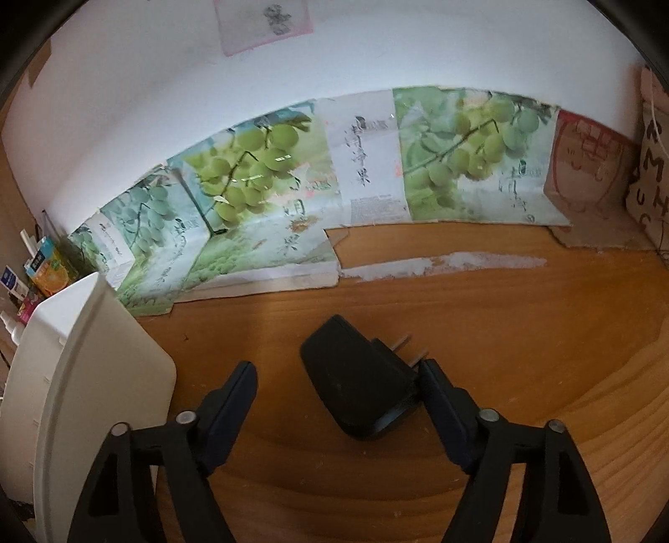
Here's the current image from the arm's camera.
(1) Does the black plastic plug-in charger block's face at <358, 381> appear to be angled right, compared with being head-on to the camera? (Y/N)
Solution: N
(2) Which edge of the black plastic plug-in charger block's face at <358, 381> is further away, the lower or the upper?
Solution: The upper edge
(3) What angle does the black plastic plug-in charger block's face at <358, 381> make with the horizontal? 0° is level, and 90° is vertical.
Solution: 11°
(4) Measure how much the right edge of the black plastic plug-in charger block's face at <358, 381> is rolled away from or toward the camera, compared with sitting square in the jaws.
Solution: Toward the camera by 21°
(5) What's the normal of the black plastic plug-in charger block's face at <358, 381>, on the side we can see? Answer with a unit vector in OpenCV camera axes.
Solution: (-0.37, -0.60, -0.71)
